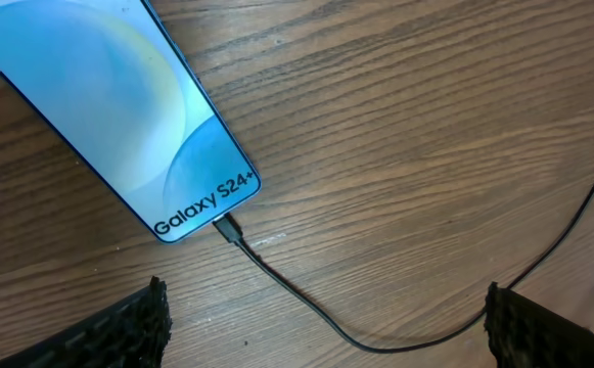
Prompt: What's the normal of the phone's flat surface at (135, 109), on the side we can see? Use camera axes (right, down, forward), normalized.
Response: (0.27, 0.36, -0.89)

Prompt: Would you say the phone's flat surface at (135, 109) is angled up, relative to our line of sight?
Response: no

